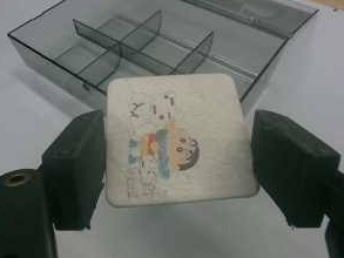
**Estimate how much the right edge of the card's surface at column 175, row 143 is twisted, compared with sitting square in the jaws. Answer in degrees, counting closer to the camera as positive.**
0

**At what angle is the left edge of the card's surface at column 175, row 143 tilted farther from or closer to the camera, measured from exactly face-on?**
Closer by 4 deg.

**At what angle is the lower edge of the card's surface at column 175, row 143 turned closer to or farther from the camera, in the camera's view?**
Closer by 18 deg.

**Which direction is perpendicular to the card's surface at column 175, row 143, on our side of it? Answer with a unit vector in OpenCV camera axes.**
x=0.05, y=-0.37, z=-0.93

